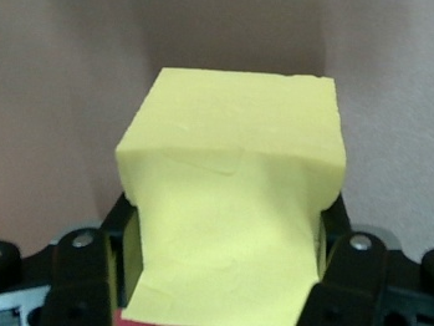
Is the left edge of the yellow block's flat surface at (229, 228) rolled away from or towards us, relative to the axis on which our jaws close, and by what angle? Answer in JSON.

{"direction": "away", "degrees": 2}

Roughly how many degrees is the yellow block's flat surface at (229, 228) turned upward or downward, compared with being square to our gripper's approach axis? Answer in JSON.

{"direction": "down", "degrees": 9}

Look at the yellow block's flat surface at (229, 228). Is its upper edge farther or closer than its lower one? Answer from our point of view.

Closer

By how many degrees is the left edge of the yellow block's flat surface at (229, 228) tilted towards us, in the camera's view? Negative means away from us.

-7

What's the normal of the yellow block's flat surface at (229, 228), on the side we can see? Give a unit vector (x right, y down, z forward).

x=-0.12, y=0.49, z=-0.86

